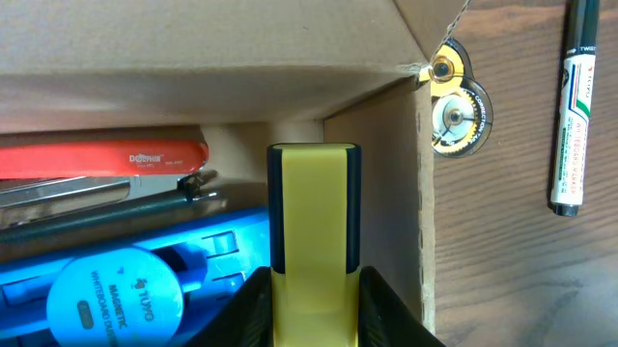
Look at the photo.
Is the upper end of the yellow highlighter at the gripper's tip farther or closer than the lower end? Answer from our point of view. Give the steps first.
Ends: upper (314, 143); lower (315, 346)
Axis, lower to upper (right, down, forward): x=0.00, y=-1.00, z=-0.10
Result: closer
